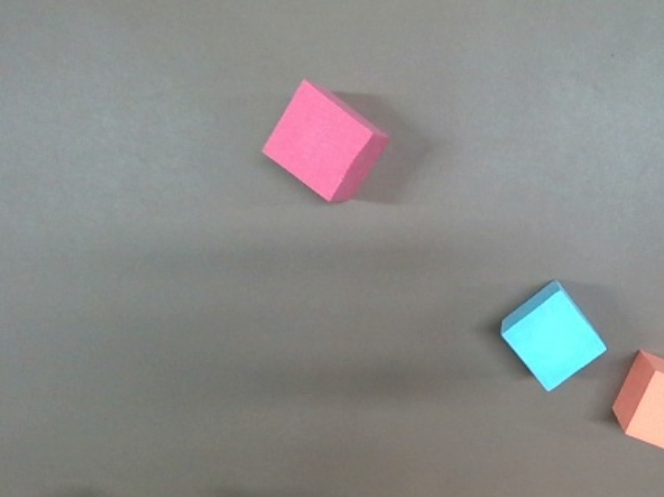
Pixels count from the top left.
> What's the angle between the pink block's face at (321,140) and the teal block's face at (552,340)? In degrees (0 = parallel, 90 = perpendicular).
2°
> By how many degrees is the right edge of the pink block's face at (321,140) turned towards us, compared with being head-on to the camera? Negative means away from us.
19
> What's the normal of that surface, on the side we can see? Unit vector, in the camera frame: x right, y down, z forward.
x=-0.31, y=0.12, z=-0.94
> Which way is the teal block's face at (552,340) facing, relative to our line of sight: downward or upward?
Down
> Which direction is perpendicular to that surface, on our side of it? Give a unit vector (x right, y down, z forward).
x=-0.30, y=0.09, z=-0.95
